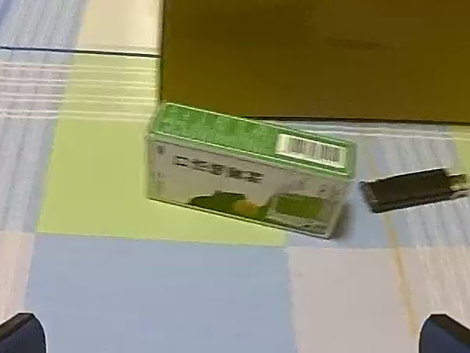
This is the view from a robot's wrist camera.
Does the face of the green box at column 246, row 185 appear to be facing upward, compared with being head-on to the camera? no
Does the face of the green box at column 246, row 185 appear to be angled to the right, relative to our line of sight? no
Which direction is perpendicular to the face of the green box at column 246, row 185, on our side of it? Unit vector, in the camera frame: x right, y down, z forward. [-0.18, 0.71, -0.69]
